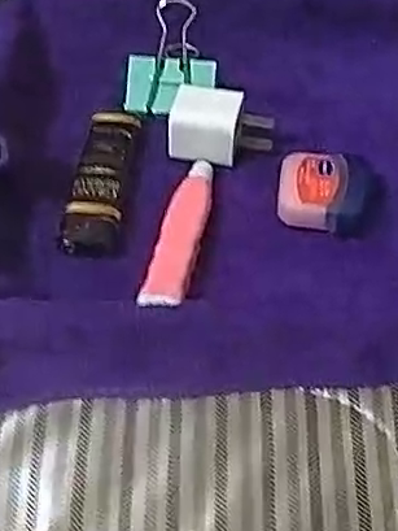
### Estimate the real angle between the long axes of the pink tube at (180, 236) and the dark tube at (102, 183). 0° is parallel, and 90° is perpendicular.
8 deg.

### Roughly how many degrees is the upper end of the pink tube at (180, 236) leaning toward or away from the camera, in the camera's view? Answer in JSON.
{"direction": "away", "degrees": 41}

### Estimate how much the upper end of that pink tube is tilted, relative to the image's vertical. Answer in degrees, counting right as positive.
18

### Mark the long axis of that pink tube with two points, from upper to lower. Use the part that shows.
(204, 162) and (157, 310)

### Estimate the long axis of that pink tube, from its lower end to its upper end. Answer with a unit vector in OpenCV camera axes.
[0.21, -0.75, 0.63]

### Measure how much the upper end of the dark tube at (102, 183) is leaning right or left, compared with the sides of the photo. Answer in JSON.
{"direction": "right", "degrees": 13}

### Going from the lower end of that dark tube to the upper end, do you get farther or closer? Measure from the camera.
Farther.

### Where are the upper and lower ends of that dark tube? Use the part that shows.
(119, 109) and (86, 258)

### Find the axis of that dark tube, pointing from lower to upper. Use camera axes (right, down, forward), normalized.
[0.08, -0.79, 0.61]

